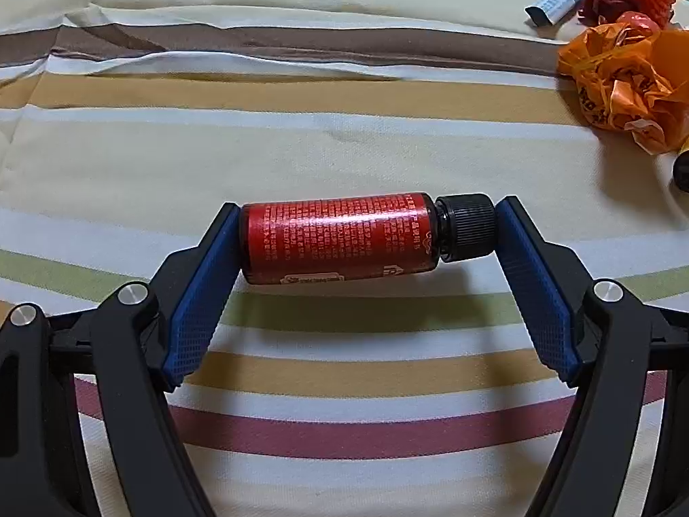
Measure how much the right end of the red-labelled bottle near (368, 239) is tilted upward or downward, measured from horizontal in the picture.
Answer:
5 degrees upward.
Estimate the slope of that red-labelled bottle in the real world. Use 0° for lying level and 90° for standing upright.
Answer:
2 degrees.
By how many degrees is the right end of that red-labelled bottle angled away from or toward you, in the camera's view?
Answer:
5 degrees away from me.
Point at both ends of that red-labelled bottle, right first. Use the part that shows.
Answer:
(496, 223) and (239, 246)
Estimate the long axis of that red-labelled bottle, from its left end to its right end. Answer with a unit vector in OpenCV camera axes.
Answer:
x=1.00, y=-0.08, z=0.02
